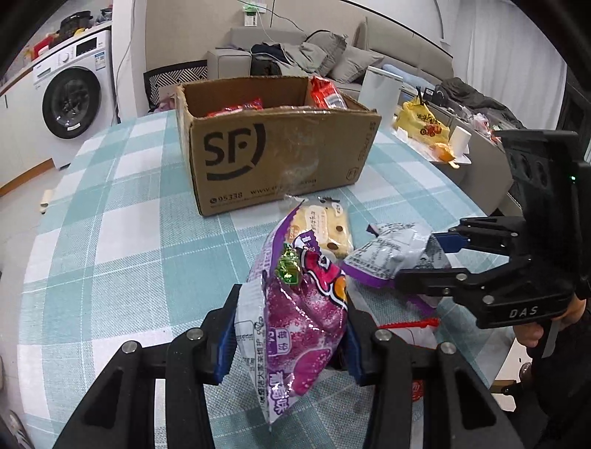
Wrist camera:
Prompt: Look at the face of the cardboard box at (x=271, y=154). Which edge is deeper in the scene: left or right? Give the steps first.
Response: Normal (right, down, forward): [0.45, 0.69, -0.56]
Result: right

